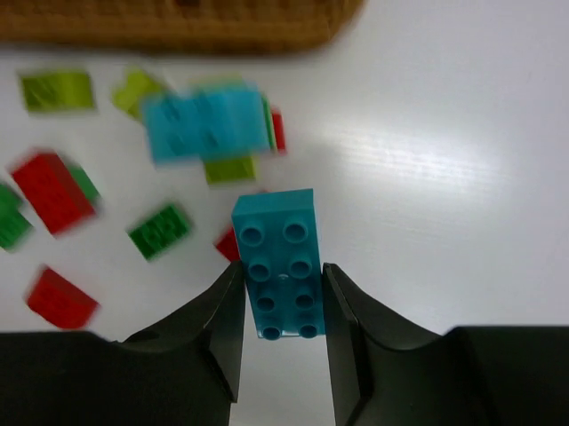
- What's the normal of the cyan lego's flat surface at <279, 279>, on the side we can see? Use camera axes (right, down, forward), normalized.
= [-0.07, 0.37, -0.93]
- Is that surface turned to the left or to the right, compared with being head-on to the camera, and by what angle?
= To the left by 6 degrees.
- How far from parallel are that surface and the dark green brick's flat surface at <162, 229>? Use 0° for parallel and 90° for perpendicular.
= 13 degrees.
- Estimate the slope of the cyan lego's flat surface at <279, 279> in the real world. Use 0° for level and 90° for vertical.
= 13 degrees.
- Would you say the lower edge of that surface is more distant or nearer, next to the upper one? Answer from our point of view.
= More distant.
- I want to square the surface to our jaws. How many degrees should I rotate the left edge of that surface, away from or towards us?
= Turn it towards us by 4 degrees.
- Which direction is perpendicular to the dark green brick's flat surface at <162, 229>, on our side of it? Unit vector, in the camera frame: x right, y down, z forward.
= [-0.09, 0.14, -0.99]
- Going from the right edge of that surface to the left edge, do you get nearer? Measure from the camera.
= Nope.
